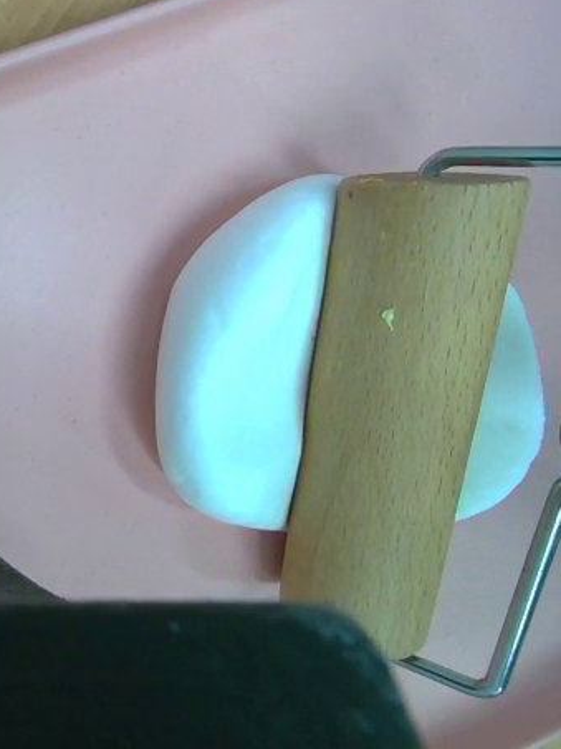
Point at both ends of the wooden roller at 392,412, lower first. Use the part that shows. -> 346,642 and 439,174
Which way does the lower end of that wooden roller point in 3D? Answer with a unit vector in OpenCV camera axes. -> (-0.13, 0.95, 0.27)
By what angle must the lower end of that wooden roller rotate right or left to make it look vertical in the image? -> turn it right by 11 deg
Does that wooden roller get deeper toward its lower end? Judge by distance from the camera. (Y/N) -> Y
